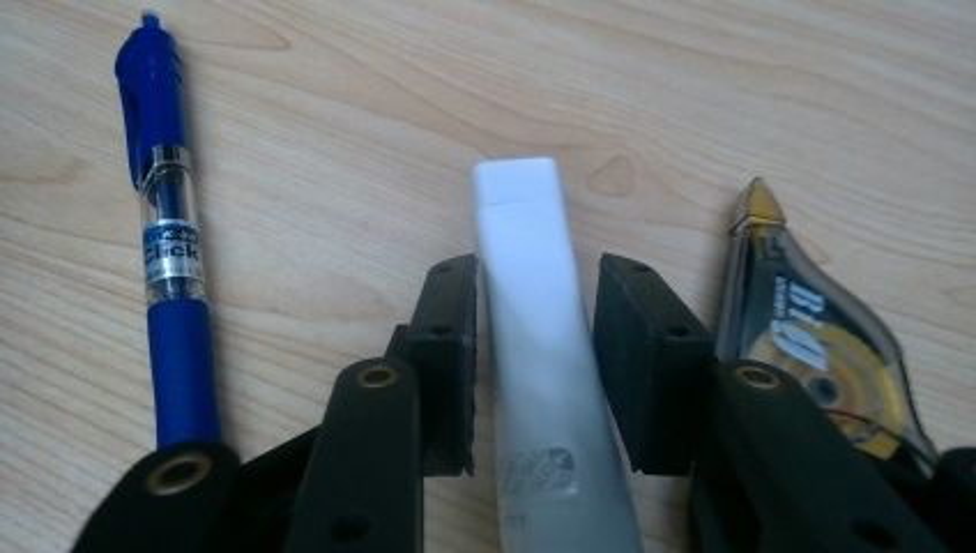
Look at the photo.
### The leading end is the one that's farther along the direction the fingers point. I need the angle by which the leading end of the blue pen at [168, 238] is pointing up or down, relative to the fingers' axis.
up by 49 degrees

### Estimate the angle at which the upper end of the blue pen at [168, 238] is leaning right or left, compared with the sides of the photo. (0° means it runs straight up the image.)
left by 7 degrees

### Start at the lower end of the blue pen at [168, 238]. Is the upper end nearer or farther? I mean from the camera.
farther

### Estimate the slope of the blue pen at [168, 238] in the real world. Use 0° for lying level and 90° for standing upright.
0 degrees

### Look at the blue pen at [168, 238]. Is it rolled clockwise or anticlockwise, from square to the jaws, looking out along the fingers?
anticlockwise

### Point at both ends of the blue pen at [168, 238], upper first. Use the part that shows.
[143, 13] and [193, 445]

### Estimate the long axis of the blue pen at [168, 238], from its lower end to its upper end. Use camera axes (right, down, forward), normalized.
(-0.34, -0.86, 0.37)

